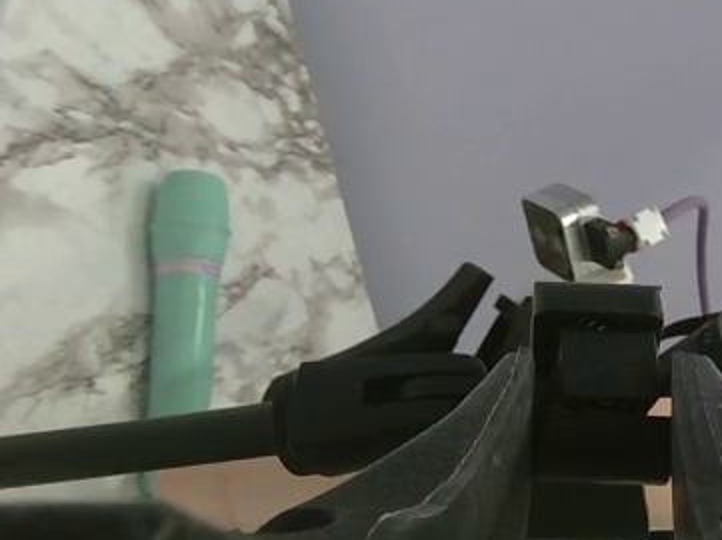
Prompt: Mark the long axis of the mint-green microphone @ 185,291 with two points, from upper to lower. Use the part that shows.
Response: 189,169 and 182,414

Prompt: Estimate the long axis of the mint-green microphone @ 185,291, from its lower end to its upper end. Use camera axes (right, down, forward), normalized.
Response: [-0.01, -0.98, 0.19]

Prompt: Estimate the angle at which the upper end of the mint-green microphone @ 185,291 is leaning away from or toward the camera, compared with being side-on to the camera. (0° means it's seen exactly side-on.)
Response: away by 10°

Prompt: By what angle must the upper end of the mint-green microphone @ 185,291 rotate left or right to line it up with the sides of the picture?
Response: turn it left by 2°

